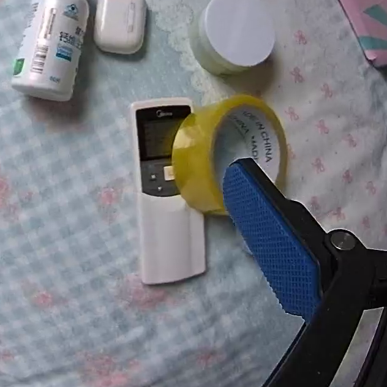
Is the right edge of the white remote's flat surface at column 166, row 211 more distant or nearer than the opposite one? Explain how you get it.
Normal (right, down, forward): [0.38, 0.07, -0.92]
Result: More distant
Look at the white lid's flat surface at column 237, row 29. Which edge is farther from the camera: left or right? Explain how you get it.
Normal (right, down, forward): [0.31, 0.13, -0.94]
Result: The right edge
